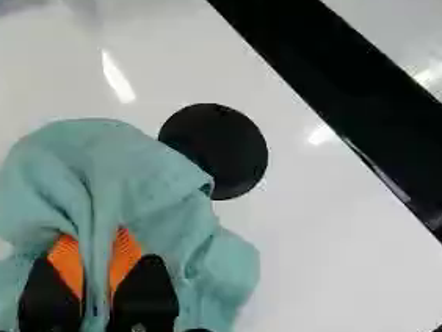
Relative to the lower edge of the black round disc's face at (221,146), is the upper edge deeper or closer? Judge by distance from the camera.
Deeper.
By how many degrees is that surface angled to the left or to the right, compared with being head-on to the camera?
16 deg right.
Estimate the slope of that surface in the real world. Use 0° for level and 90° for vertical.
0 deg.
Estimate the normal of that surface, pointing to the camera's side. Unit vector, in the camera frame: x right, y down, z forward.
[0.24, -0.44, -0.87]
